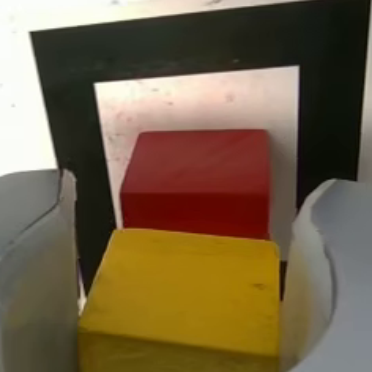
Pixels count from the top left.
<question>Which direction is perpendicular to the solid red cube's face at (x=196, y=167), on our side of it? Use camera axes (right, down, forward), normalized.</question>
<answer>[-0.03, -0.87, -0.50]</answer>
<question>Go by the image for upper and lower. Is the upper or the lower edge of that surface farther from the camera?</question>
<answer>upper</answer>
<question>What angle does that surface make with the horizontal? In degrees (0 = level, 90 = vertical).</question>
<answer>90 deg</answer>
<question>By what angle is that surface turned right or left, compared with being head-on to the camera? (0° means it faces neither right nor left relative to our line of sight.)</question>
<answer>3 deg left</answer>
